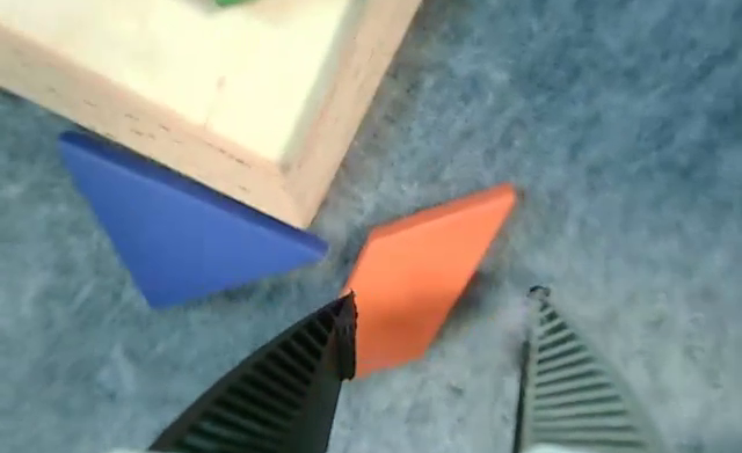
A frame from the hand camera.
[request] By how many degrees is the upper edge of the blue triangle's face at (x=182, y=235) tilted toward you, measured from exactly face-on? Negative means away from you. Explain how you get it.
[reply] Normal (right, down, forward): [-0.06, 0.36, -0.93]
Result: 24
